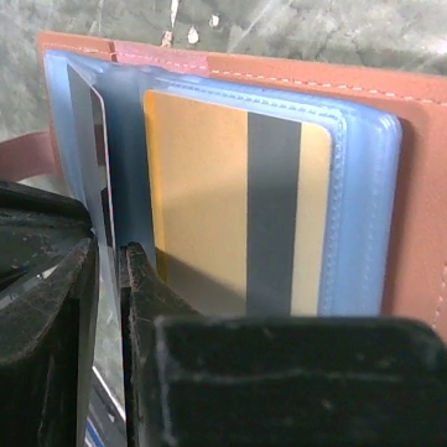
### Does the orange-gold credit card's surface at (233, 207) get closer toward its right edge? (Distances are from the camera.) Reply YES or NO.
YES

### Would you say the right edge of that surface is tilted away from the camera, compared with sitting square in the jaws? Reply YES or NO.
NO

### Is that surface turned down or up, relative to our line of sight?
Down

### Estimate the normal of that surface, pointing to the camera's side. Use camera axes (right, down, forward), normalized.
(-0.65, 0.36, -0.67)

